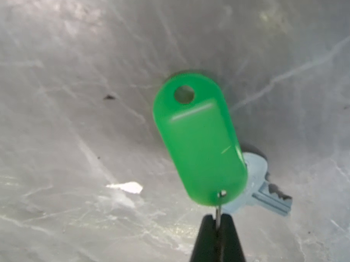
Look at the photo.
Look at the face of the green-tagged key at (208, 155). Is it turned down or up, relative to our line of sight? down
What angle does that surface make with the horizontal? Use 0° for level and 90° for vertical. 10°
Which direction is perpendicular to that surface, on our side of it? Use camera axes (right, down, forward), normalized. [0.00, 0.59, -0.80]
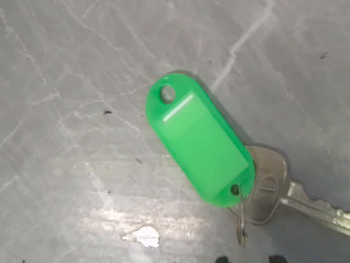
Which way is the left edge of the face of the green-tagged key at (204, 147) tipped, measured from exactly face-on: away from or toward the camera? away
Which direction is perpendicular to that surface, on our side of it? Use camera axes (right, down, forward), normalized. [-0.32, 0.10, -0.94]
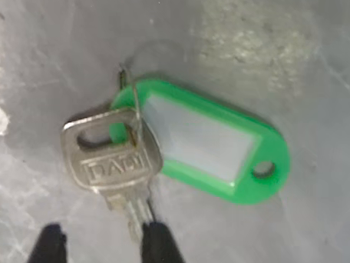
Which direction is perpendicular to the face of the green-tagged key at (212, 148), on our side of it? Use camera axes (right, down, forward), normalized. [0.10, 0.50, -0.86]
